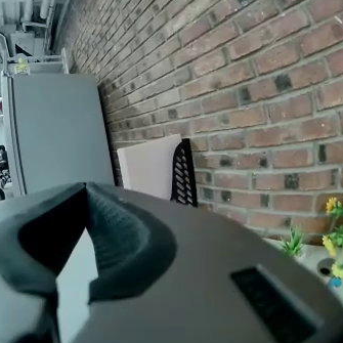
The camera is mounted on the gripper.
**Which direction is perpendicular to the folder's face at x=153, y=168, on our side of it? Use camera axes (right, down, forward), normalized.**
[0.68, 0.04, -0.73]

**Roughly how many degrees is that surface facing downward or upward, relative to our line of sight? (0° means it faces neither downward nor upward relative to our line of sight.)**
2° down

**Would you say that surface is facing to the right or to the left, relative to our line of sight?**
right

